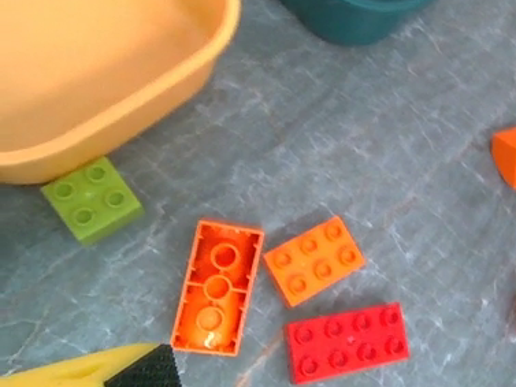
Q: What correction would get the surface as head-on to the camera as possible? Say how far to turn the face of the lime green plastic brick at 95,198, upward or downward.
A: turn it 16° down
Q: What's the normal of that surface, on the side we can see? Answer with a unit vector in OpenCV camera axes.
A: x=0.10, y=-0.28, z=-0.95
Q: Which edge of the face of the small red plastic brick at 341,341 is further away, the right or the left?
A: right
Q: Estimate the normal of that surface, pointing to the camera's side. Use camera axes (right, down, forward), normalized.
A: x=0.08, y=-0.29, z=-0.96
